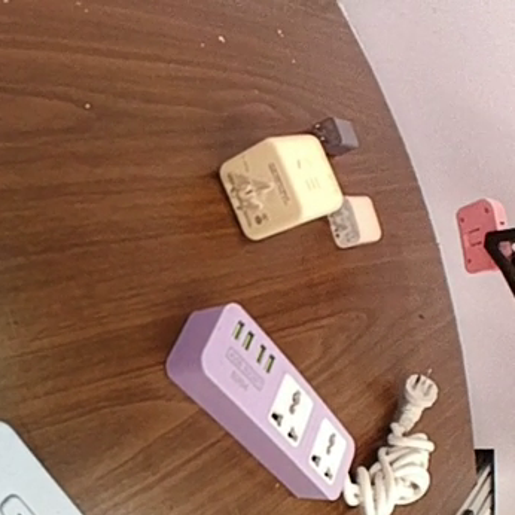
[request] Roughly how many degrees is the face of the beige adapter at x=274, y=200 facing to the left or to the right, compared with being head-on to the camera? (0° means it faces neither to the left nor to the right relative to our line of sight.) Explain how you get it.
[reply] Normal (right, down, forward): x=-0.57, y=0.25, z=-0.78
Result: 33° to the left
